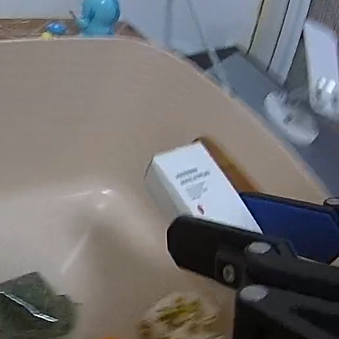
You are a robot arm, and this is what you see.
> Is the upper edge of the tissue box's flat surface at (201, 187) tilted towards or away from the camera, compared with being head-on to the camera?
away
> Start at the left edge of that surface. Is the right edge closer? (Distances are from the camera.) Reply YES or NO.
NO
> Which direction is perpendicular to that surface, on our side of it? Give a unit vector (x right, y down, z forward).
[0.41, -0.61, -0.68]
